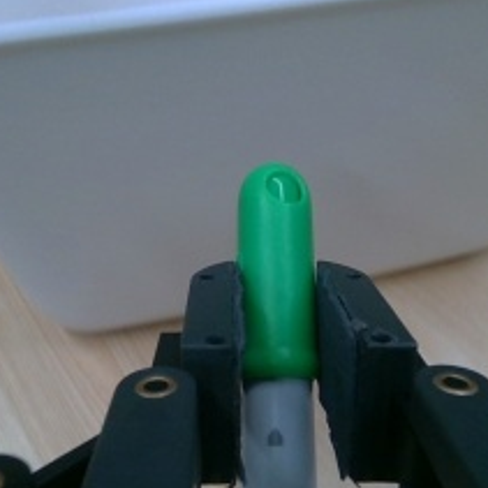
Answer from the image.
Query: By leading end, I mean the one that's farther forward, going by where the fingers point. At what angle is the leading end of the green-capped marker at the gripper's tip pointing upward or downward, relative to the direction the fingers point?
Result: Up by 52 degrees
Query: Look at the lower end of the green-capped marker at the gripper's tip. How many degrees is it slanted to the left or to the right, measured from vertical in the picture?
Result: Right by 1 degree
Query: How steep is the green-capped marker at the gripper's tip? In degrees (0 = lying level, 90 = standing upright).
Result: 17 degrees
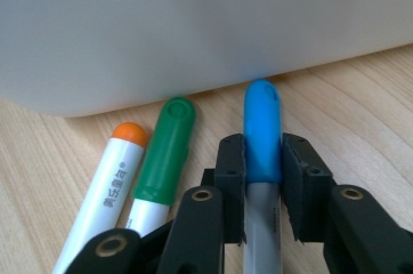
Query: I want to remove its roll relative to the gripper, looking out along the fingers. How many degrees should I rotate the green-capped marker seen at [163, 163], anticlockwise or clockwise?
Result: Turn it anticlockwise by 12 degrees
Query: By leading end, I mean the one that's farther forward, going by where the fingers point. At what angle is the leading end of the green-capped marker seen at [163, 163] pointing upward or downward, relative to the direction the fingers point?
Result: Up by 54 degrees
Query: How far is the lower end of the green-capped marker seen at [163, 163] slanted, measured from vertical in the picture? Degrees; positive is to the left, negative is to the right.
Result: 16
